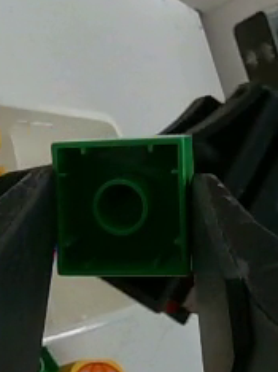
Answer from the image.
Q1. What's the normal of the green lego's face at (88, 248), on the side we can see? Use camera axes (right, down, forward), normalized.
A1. [-0.13, 0.08, -0.99]

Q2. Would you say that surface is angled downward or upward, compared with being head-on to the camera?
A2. down

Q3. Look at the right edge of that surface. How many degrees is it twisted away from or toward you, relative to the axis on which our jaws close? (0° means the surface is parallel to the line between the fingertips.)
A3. 6 deg toward

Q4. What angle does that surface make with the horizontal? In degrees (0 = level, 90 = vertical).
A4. 68 deg

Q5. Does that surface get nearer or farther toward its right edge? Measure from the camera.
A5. nearer

